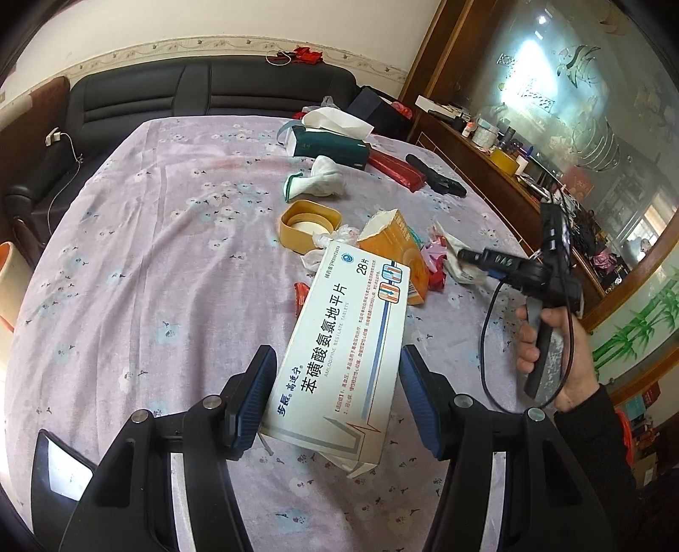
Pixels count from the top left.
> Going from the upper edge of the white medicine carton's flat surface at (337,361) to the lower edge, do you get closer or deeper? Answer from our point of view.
closer
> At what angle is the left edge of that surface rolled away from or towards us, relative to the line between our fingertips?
towards us by 9 degrees
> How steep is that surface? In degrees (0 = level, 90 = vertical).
7 degrees
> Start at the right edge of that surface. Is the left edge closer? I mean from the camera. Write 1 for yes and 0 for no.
1
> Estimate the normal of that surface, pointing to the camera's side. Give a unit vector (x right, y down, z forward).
[0.17, -0.66, -0.73]
